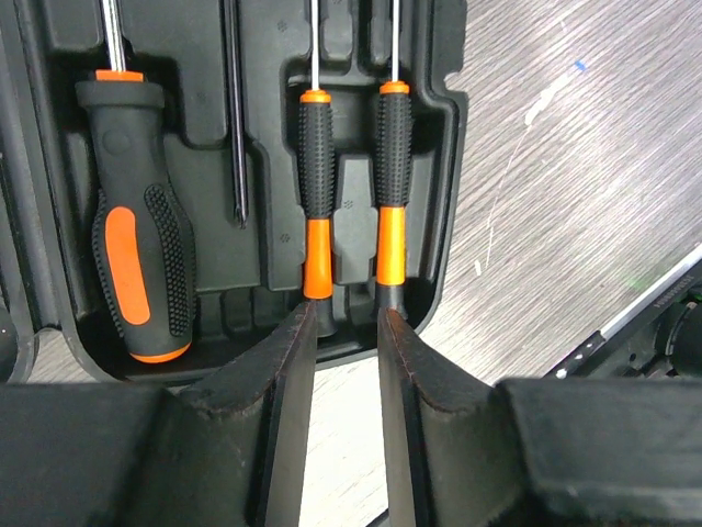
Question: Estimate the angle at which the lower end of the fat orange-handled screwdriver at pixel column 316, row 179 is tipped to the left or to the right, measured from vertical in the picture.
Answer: 1 degree to the right.

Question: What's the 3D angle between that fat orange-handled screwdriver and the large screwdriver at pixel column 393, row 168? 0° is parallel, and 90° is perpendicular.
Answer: 1 degree.

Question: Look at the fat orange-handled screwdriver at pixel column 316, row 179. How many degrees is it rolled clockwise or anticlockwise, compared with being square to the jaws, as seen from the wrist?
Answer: 1 degree anticlockwise.

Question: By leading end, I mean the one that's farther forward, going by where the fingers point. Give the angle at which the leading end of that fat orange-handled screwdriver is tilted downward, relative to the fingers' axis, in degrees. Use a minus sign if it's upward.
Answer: -55

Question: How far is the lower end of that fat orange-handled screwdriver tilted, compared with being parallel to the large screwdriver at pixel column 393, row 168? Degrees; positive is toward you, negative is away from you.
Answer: -1

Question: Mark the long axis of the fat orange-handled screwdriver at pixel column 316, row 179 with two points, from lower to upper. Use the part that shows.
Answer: column 320, row 335 and column 313, row 0

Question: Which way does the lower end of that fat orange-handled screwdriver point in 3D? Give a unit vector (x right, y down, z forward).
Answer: x=0.00, y=0.96, z=0.27

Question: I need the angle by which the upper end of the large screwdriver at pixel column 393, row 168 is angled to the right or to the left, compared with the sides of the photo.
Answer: 2 degrees to the right.

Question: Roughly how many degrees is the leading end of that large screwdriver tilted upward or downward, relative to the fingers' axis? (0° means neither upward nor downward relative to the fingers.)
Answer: 54 degrees upward.

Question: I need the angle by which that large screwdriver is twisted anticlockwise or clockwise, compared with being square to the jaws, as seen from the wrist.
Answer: 0 degrees.

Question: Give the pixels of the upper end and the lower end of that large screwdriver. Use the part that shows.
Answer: column 398, row 0 and column 389, row 315

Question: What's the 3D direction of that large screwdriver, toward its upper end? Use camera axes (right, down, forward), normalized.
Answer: x=0.01, y=-0.97, z=-0.25

